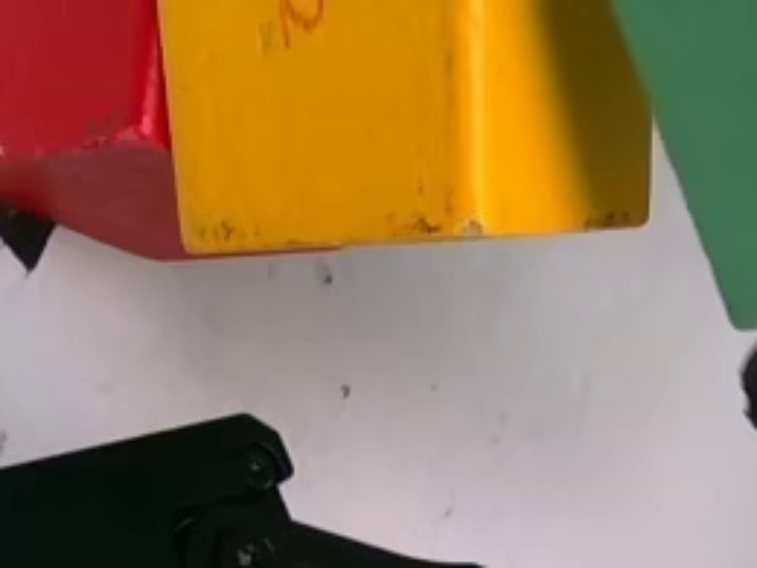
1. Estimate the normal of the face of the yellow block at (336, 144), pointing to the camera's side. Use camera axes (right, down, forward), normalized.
x=-0.60, y=0.07, z=-0.79
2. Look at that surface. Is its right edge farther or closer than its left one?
Closer.
